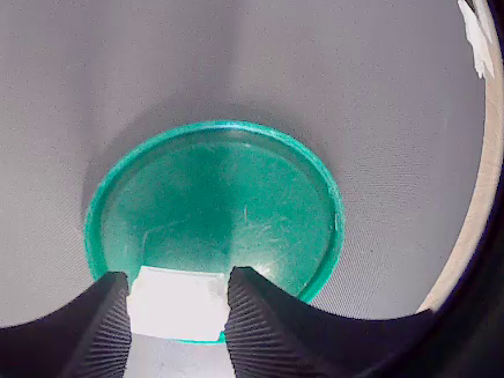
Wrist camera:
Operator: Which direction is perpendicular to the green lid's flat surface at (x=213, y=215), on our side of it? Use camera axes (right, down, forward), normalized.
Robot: (0.16, 0.26, -0.95)
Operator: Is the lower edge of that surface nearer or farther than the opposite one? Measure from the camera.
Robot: farther
